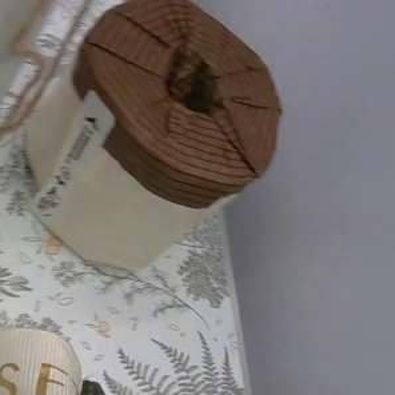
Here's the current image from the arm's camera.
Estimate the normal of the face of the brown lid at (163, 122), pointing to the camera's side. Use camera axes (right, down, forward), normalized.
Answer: (0.55, -0.38, -0.74)
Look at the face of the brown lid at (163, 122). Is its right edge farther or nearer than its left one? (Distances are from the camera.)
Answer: farther
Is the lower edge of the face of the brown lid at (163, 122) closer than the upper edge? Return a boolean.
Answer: true
